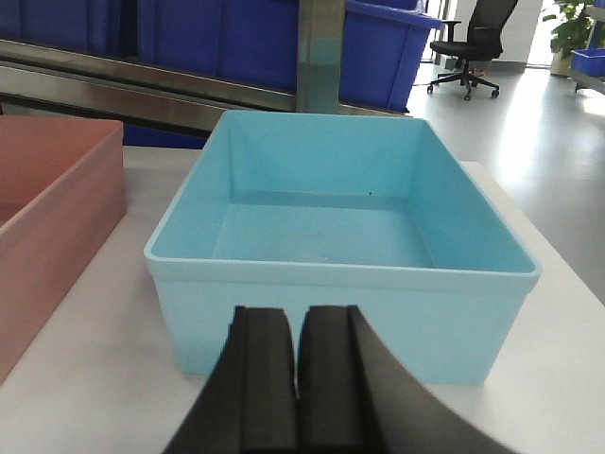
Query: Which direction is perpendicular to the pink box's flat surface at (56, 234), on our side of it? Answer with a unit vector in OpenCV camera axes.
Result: x=0.99, y=0.14, z=0.04
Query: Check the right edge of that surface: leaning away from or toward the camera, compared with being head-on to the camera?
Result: away
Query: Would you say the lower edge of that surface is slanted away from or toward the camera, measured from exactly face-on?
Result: away
